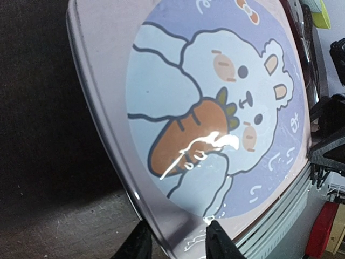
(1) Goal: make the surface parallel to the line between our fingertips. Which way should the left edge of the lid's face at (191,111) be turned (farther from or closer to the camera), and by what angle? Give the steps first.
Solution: Normal (right, down, forward): x=0.41, y=0.09, z=-0.91
Line between the fingertips: x=1.00, y=0.00, z=-0.04
Result: Turn it 26 degrees farther from the camera.
